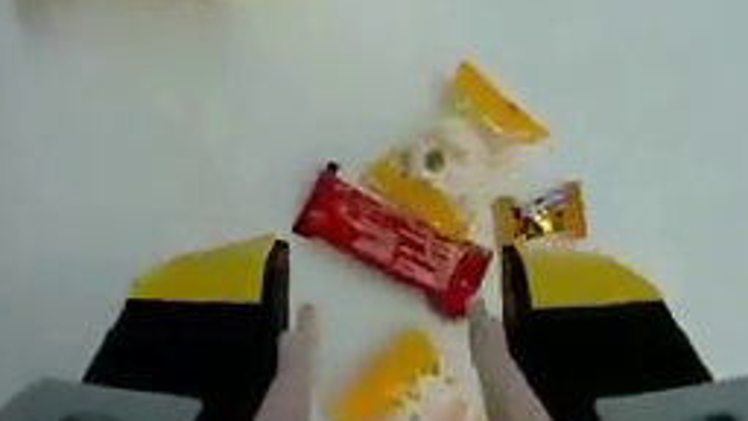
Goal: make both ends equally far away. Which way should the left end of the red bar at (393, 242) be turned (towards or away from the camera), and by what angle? turn it 5° away from the camera
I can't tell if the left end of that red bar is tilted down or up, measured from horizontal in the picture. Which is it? up
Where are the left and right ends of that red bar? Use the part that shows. (307, 195) and (481, 286)
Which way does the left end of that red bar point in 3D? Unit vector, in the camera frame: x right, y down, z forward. [-0.87, -0.48, -0.04]
